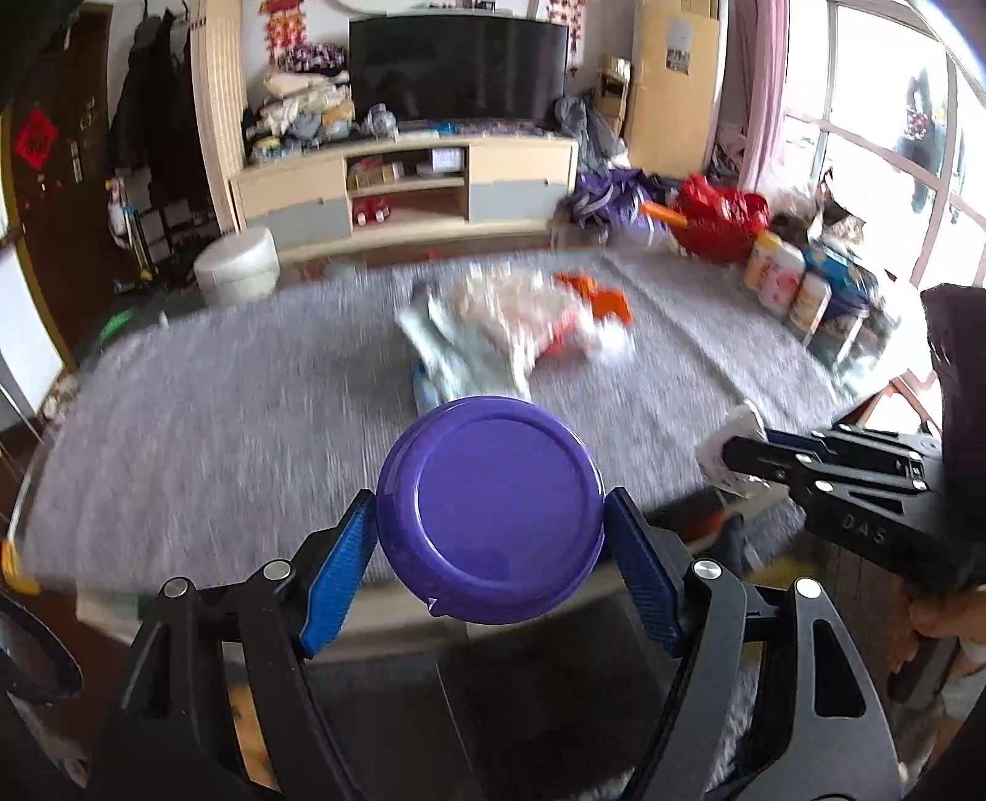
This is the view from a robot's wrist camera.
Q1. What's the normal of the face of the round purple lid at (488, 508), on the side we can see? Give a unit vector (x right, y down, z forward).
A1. x=0.10, y=-0.43, z=-0.90

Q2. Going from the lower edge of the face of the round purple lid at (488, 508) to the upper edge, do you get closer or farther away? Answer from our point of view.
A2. farther away

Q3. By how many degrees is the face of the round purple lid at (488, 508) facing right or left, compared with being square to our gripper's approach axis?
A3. 7° right

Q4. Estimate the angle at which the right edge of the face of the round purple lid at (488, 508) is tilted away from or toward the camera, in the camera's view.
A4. 5° away from the camera

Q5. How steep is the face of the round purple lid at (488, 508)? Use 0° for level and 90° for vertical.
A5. 20°

